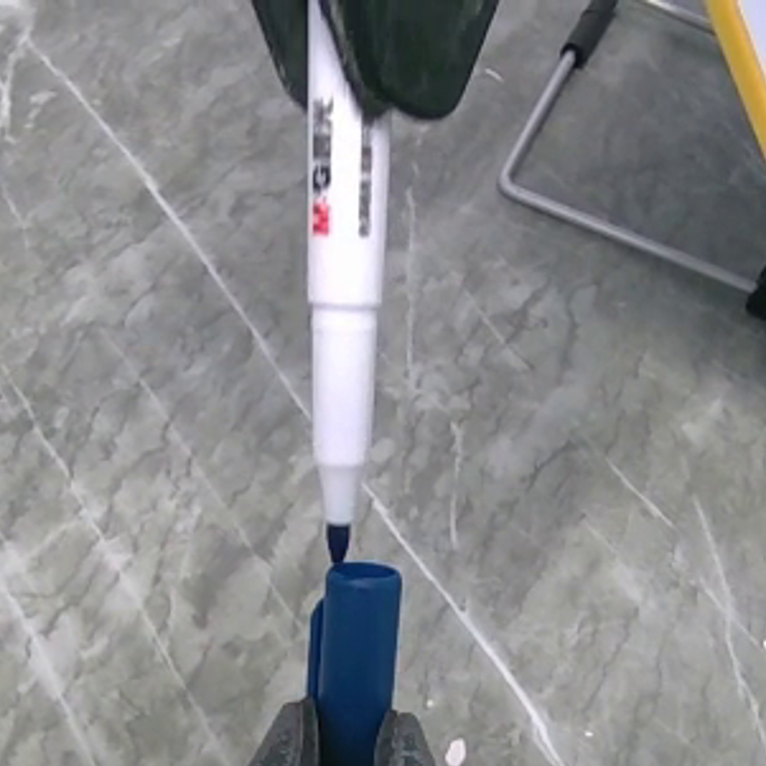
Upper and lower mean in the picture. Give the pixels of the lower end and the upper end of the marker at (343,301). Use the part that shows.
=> (342,561) and (344,2)
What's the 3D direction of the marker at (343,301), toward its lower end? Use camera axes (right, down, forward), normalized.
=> x=-0.02, y=0.99, z=0.17
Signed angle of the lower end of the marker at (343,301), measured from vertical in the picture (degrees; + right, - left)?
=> 0
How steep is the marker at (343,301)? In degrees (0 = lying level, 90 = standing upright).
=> 50 degrees
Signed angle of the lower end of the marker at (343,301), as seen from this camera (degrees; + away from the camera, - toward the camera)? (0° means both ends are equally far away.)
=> 6
